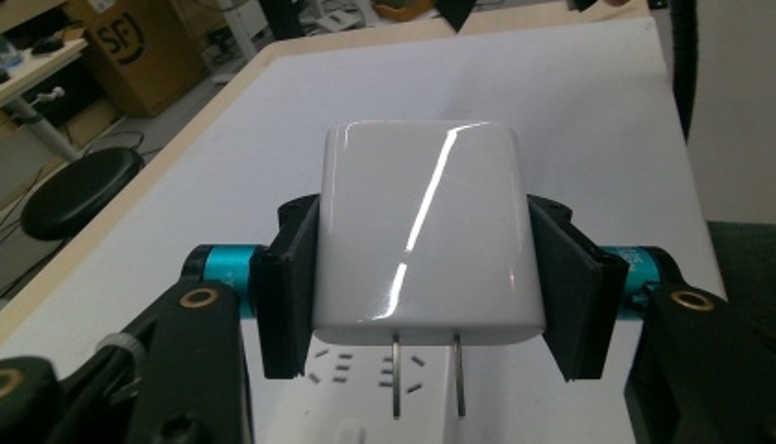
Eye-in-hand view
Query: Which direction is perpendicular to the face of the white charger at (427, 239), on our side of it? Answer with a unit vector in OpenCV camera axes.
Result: x=-0.04, y=-0.39, z=-0.92
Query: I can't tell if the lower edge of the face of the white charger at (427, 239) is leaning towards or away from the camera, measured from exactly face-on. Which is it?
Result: Towards
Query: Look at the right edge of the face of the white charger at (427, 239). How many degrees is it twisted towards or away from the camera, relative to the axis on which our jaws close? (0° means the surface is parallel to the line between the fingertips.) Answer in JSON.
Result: {"direction": "towards", "degrees": 3}
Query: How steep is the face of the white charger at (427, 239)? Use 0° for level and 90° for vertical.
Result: 24°
